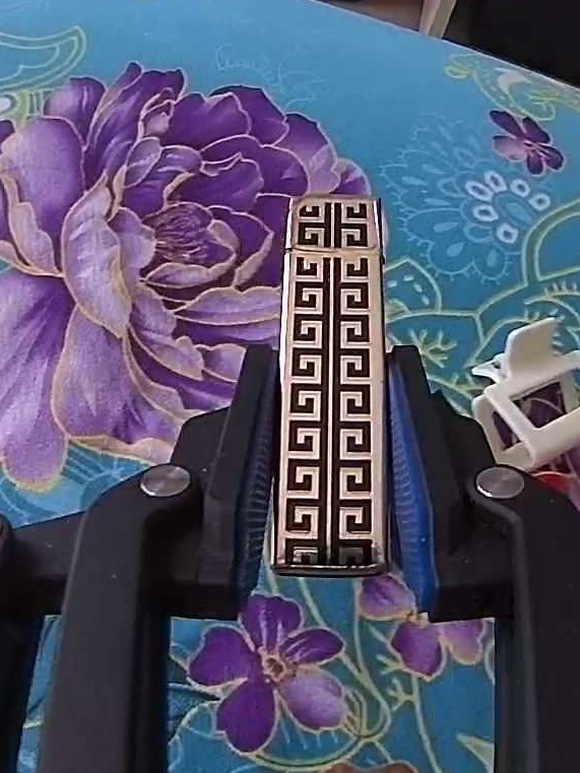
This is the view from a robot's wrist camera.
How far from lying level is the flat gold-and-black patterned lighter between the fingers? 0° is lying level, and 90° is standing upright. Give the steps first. Ends: lower (326, 577); upper (334, 194)
Axis, upper to lower (right, down, forward): x=-0.05, y=0.94, z=-0.35
Up: x=0.17, y=-0.43, z=-0.88
Result: 6°
